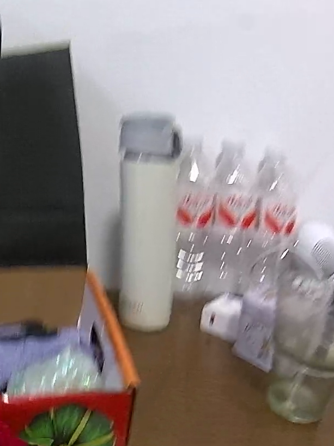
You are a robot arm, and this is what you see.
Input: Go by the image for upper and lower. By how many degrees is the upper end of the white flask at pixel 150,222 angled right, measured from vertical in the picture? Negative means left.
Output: 1
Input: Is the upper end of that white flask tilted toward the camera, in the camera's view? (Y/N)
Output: Y
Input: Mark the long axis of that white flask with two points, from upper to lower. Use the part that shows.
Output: 147,113 and 144,331
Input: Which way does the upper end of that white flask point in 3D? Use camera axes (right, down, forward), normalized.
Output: (0.06, -0.99, -0.16)
